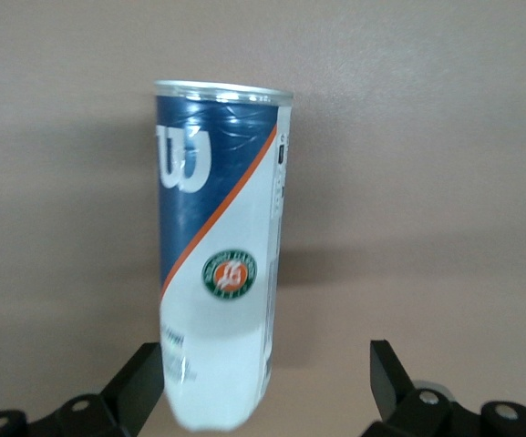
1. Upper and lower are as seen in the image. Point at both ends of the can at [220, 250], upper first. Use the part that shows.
[222, 83] and [218, 431]
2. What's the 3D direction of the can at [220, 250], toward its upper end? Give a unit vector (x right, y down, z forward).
x=0.05, y=-0.95, z=-0.31
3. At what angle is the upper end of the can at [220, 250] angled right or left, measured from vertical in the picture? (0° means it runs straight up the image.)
1° right.
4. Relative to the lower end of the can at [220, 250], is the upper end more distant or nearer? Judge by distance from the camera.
Nearer.
